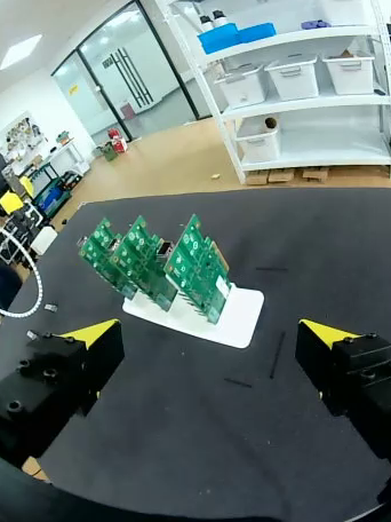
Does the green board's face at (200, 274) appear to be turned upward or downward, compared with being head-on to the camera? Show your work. Normal (right, down, forward): [0.82, 0.10, -0.56]
Result: downward
